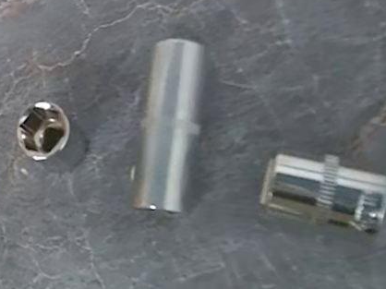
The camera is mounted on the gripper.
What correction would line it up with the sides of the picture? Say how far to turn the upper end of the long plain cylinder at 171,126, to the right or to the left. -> Turn it to the left by 8°.
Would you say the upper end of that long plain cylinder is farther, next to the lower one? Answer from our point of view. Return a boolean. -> True
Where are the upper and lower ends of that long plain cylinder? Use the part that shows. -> 183,39 and 158,212
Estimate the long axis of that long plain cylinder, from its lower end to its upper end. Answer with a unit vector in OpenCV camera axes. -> (0.14, -0.98, 0.14)
